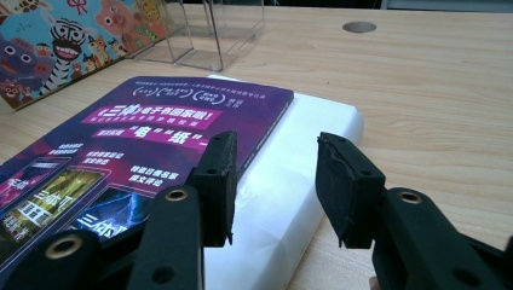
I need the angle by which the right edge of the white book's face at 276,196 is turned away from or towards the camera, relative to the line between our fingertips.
4 degrees towards.
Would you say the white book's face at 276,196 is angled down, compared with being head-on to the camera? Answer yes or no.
No.
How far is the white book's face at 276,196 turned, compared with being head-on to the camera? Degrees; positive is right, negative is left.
0
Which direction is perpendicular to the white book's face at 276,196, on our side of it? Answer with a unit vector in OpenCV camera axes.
x=-0.07, y=-0.70, z=-0.71
